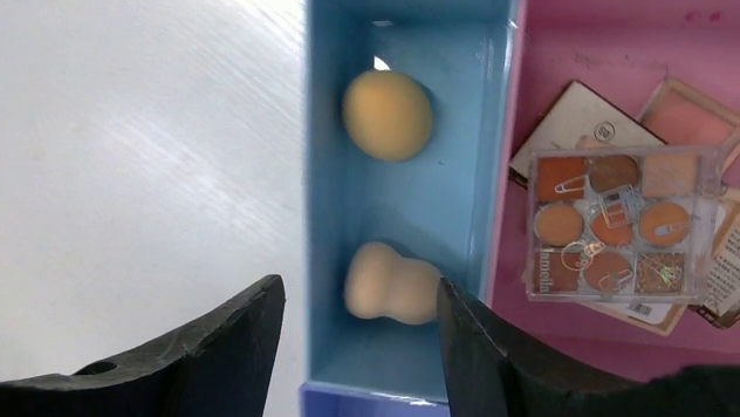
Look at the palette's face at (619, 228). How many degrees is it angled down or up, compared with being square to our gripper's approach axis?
Up by 35 degrees.
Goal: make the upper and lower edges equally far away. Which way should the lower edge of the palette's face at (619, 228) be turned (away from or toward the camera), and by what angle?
Turn it toward the camera by 15 degrees.
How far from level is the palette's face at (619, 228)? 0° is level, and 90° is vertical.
3 degrees.
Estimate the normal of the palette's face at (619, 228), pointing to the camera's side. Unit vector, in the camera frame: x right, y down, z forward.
(-0.21, 0.21, -0.95)
